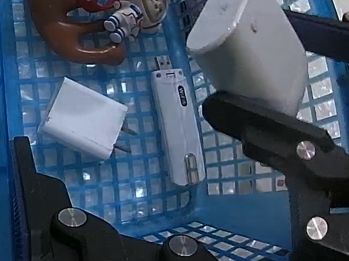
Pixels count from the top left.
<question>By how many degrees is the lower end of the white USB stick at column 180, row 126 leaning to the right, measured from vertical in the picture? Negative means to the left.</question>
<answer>10</answer>
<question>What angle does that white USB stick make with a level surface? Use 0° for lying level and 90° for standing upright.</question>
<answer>2°.</answer>
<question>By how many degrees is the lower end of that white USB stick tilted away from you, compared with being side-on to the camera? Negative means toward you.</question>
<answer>-5</answer>
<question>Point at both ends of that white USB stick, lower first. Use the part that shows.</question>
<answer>column 188, row 186 and column 168, row 66</answer>
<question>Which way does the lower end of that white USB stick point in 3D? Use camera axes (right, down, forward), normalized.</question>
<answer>x=0.19, y=0.98, z=-0.08</answer>
